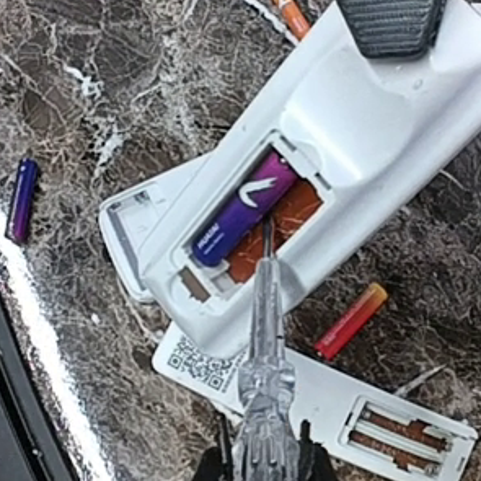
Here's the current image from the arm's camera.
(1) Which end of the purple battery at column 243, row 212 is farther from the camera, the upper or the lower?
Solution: Lower
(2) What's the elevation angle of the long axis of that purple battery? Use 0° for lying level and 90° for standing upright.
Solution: 42°
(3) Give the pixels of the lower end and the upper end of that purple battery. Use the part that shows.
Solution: column 200, row 263 and column 286, row 161
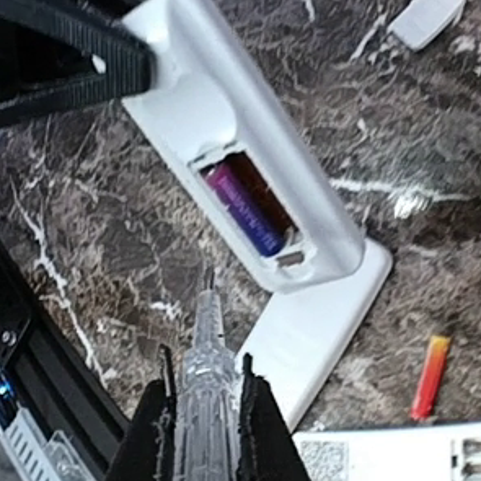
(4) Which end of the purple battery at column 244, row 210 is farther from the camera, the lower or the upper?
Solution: Lower
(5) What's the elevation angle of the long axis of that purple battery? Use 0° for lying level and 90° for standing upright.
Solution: 57°
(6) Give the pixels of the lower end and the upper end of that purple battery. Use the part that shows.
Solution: column 276, row 254 and column 213, row 166
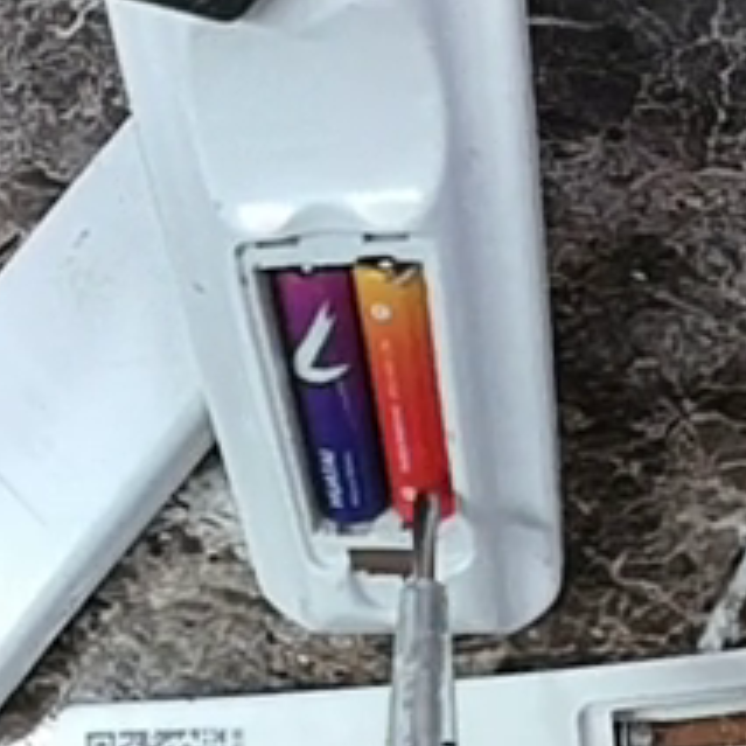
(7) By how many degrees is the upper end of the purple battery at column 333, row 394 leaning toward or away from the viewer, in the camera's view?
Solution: Toward by 30°
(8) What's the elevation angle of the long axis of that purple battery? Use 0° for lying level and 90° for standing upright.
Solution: 46°
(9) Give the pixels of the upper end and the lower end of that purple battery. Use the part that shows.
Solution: column 307, row 264 and column 360, row 524
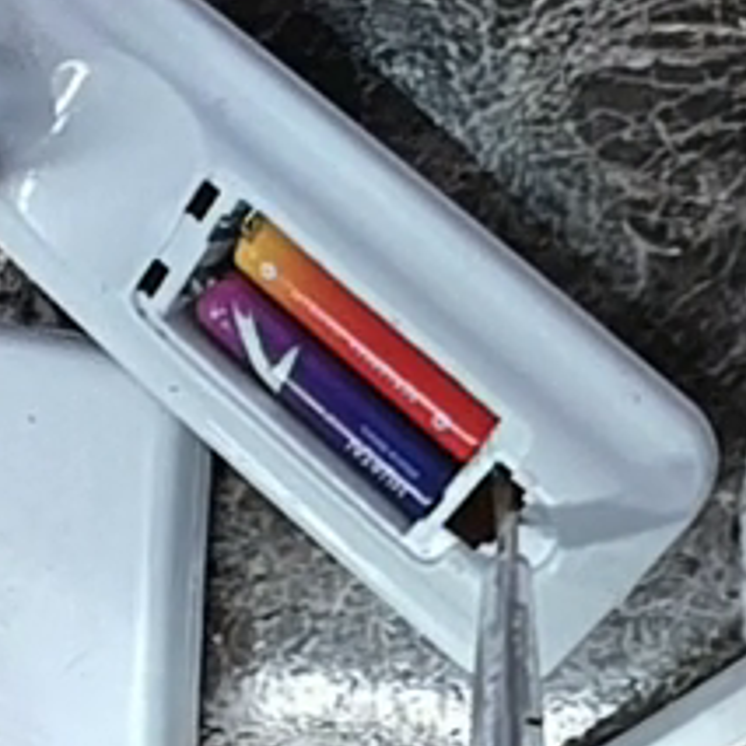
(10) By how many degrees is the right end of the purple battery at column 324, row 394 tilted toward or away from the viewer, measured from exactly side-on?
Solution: Toward by 11°
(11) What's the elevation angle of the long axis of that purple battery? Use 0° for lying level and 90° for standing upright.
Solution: 6°
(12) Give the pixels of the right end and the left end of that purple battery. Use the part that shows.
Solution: column 441, row 499 and column 208, row 288
